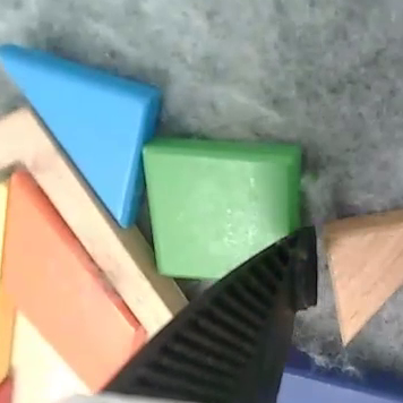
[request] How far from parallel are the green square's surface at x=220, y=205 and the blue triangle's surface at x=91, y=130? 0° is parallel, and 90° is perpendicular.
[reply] 2 deg
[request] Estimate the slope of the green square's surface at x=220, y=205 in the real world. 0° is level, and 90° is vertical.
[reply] 1 deg
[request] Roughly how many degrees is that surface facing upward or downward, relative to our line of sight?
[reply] downward by 29 deg
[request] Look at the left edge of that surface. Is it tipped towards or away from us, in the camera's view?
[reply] away from us
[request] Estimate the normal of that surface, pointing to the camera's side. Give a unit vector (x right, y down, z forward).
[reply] (-0.28, 0.46, -0.84)
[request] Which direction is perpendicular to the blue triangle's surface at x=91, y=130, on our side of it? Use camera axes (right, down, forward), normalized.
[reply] (-0.32, 0.45, -0.84)
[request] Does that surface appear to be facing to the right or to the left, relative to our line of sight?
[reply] to the left
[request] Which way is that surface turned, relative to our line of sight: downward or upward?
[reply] downward
